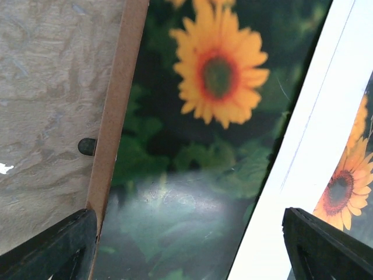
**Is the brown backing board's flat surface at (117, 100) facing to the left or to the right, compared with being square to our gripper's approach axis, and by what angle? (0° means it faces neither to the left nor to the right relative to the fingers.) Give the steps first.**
Normal (right, down, forward): (0.29, 0.24, -0.93)
Fingers: (0.01, -0.43, 0.90)
Result: right by 18°

